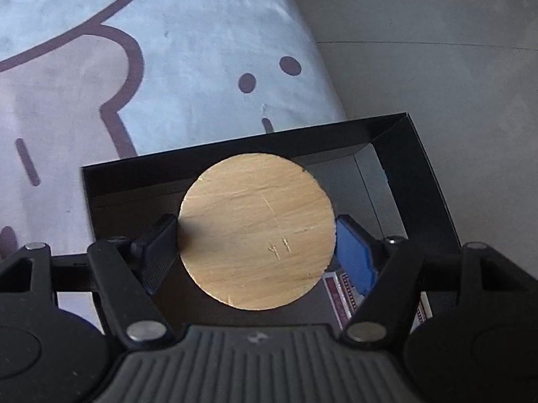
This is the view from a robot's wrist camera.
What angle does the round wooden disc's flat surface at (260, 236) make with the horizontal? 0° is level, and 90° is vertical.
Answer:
19 deg.
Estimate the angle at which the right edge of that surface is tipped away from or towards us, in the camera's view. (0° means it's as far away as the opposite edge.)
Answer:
Away from us by 1 deg.
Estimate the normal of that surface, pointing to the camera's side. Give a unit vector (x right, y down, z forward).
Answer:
x=0.03, y=-0.10, z=-0.99
